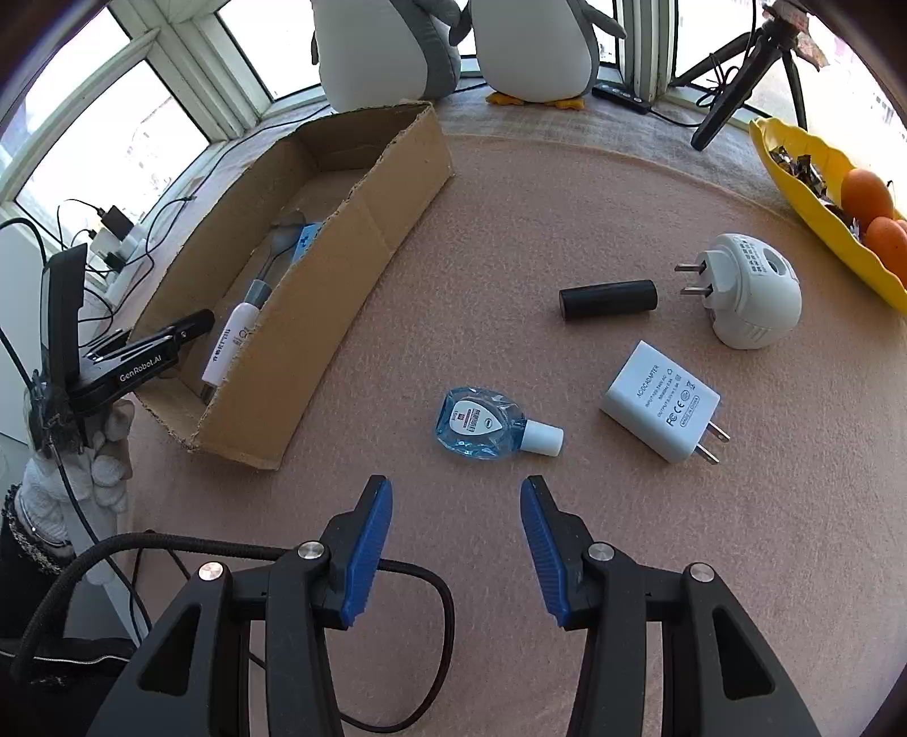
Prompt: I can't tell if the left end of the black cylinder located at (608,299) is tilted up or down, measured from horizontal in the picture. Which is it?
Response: down

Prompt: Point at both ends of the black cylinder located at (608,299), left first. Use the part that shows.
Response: (560,307) and (657,293)

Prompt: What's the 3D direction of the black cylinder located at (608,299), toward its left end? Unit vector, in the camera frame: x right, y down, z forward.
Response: x=-0.97, y=0.18, z=0.19

